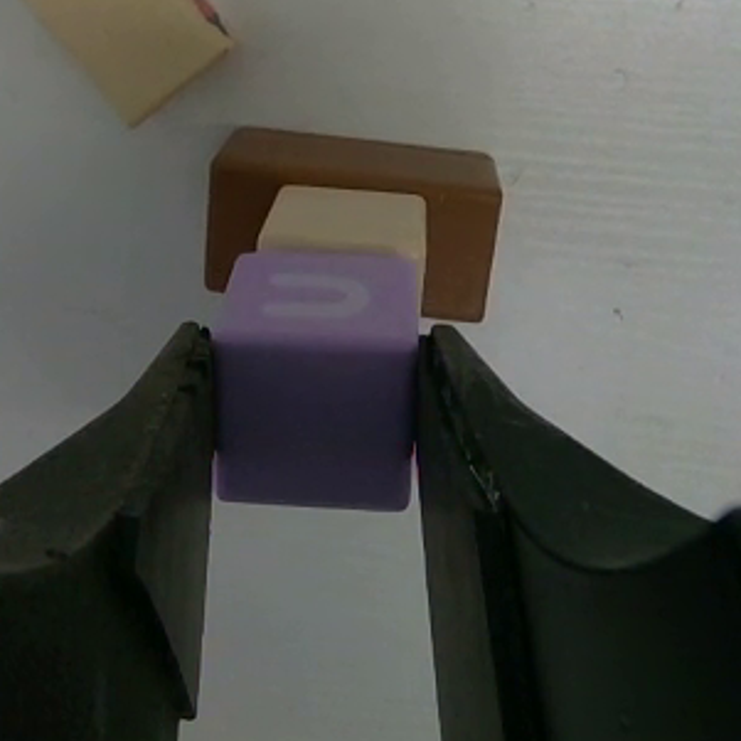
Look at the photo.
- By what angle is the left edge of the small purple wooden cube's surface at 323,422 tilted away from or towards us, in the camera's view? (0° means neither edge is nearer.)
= 6° away
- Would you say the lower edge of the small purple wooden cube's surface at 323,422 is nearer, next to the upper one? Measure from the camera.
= No
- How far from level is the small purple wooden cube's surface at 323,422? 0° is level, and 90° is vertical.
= 5°
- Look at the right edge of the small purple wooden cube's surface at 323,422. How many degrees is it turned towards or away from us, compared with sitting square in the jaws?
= 5° towards
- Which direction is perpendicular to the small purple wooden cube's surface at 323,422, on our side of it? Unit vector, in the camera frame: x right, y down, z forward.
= (-0.04, 0.54, -0.84)
